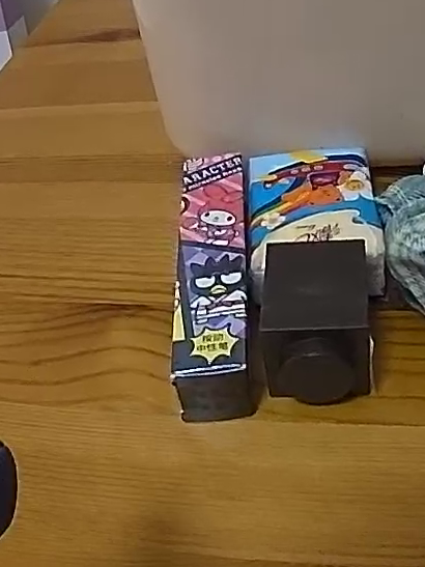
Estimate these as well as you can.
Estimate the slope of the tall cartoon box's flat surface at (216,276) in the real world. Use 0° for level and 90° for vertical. 3 deg
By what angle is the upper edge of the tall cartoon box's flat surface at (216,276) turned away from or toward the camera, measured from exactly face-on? away by 47 deg
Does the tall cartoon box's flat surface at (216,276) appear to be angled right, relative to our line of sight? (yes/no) no
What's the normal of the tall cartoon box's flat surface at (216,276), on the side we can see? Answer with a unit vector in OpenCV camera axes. [-0.20, -0.72, -0.67]
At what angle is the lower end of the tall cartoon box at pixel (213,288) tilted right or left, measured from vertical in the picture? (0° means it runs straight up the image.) left by 1 deg
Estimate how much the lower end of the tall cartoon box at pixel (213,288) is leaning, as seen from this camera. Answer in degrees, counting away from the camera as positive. -47
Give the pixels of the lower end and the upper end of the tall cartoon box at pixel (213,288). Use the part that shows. (212,421) and (215,155)
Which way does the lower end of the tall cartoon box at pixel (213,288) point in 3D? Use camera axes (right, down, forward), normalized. [-0.01, 0.70, -0.71]
